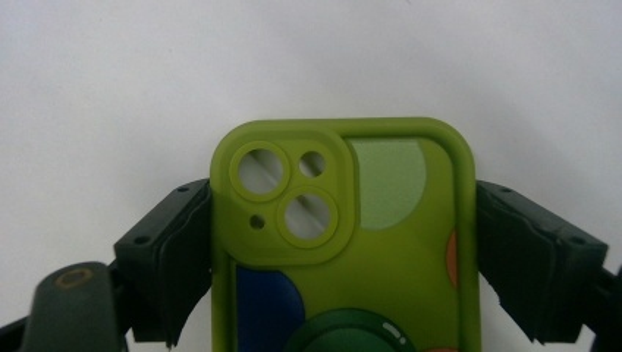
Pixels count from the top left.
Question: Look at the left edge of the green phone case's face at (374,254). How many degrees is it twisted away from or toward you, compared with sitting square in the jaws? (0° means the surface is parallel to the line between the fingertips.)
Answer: 0°.

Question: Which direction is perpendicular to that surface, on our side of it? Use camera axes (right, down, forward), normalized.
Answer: [0.00, -0.04, -1.00]

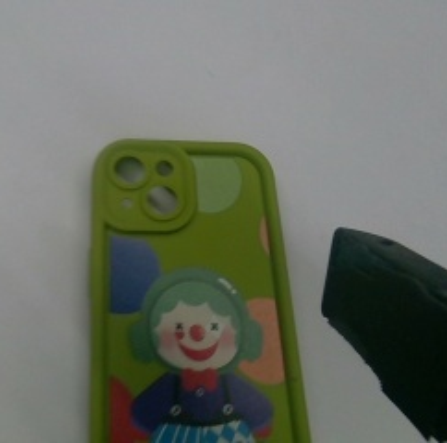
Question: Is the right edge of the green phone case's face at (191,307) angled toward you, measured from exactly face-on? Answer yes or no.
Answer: No.

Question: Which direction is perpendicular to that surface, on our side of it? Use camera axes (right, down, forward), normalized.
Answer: [0.30, -0.31, -0.90]

